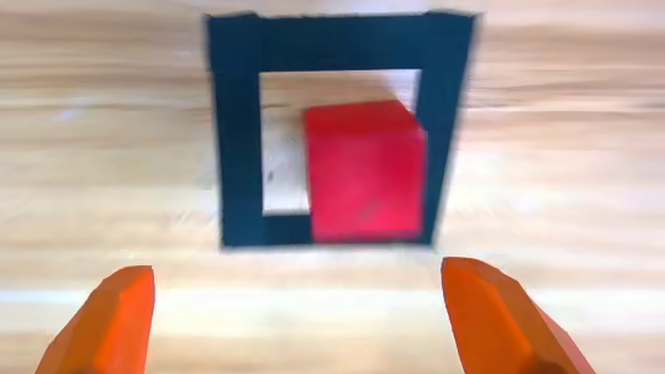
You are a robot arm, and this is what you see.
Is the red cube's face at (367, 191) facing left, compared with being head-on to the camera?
no
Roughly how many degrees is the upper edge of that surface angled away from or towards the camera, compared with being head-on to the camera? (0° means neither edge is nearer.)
towards by 25 degrees
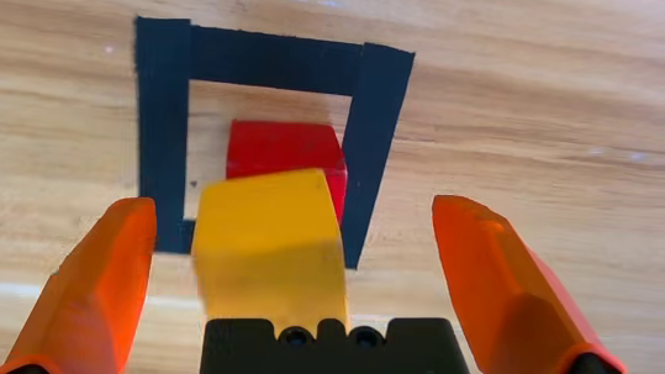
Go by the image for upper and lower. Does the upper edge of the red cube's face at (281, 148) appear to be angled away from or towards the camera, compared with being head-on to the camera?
away
